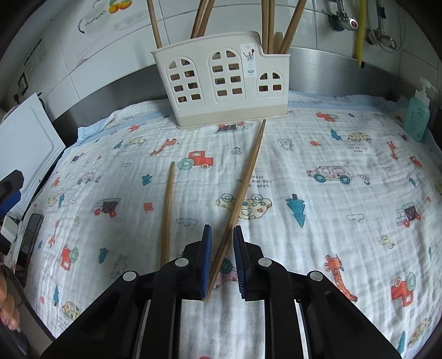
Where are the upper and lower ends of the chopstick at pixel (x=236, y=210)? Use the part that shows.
(x=264, y=119) and (x=203, y=298)
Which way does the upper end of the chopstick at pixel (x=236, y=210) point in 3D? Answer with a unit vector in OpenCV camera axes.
(0.33, -0.74, 0.59)
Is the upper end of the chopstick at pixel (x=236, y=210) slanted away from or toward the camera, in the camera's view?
away
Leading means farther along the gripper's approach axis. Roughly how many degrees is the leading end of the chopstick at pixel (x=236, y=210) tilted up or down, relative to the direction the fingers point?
up by 39 degrees
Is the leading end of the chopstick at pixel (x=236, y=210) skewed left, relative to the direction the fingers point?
no
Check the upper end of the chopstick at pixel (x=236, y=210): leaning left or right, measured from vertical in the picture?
right
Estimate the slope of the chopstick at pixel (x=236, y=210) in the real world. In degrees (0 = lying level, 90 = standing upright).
0 degrees
